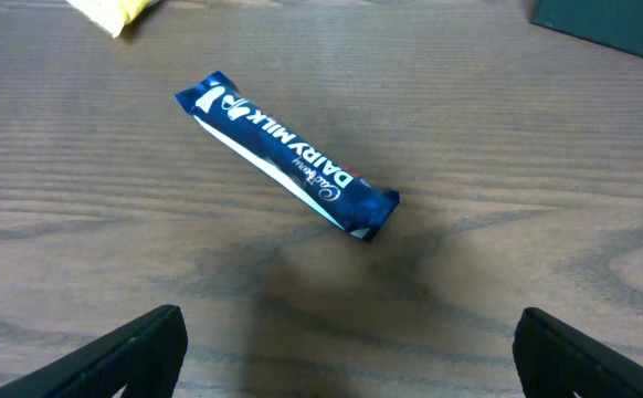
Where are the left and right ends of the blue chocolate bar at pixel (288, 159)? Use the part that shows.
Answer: (185, 83) and (380, 227)
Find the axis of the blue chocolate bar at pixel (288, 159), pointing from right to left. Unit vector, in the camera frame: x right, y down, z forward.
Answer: [-0.76, -0.57, 0.29]
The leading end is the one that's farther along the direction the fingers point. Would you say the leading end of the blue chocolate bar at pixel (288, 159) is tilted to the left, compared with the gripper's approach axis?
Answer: yes
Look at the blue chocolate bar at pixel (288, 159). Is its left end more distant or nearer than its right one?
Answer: more distant
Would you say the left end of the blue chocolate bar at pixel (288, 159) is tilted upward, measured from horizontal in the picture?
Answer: yes
